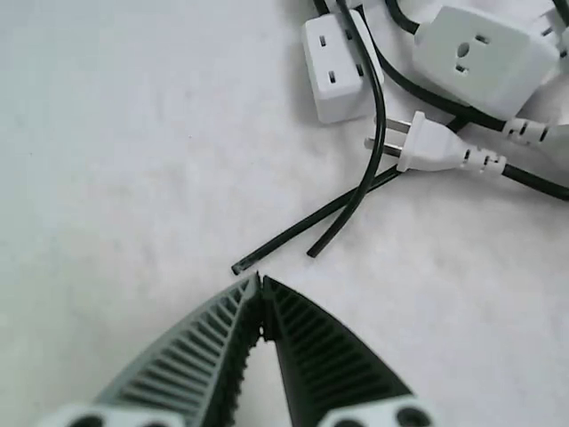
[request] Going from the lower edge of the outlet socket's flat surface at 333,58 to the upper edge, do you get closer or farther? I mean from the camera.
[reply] Farther
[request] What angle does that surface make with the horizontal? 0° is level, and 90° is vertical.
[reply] 5°
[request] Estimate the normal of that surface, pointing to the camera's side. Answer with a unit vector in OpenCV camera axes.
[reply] [-0.19, -0.34, -0.92]
